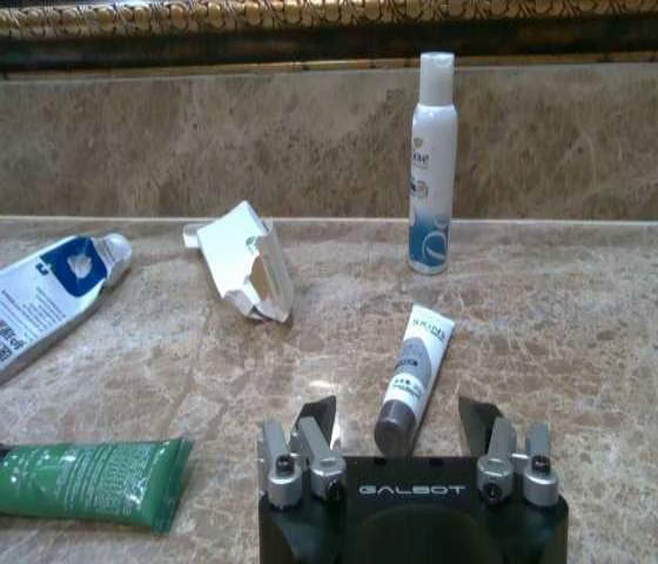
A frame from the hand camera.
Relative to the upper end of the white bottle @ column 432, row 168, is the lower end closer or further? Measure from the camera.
Further
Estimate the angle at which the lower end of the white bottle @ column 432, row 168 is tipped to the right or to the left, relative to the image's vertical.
2° left
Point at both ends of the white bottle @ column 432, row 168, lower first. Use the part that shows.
column 427, row 273 and column 436, row 53
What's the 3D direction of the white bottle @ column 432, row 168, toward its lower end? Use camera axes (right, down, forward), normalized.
[0.05, 0.92, 0.39]
